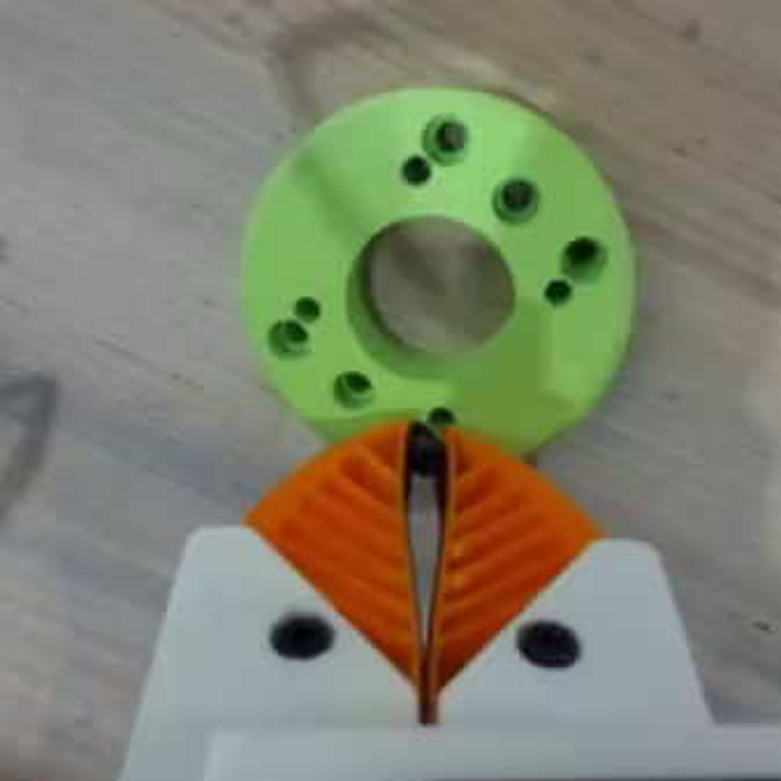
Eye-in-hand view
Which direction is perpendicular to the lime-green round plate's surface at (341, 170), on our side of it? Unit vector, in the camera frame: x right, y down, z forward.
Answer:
(-0.14, 0.37, -0.92)
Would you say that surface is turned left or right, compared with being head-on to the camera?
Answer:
left
